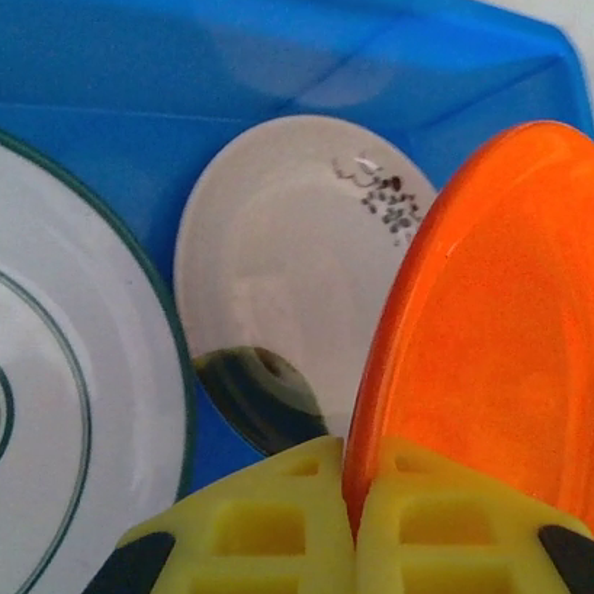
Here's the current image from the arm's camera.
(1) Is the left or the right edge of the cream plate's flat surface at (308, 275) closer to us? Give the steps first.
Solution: Normal (right, down, forward): x=0.55, y=-0.12, z=-0.83
Result: left
